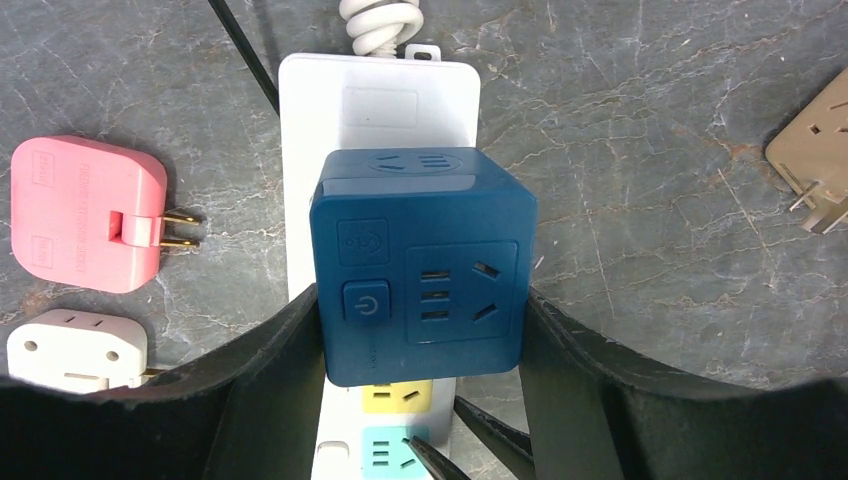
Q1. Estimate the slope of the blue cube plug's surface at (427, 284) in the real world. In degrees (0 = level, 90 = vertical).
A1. 5 degrees

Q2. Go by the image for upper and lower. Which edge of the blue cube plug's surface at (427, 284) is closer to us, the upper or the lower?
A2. upper

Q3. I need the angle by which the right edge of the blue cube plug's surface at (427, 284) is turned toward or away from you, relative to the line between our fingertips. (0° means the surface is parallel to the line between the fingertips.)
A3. away by 8 degrees

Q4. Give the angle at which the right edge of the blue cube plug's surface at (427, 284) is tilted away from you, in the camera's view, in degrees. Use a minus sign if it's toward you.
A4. 8

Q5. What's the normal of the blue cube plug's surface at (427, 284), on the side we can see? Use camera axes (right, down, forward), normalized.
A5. (0.12, 0.35, -0.93)

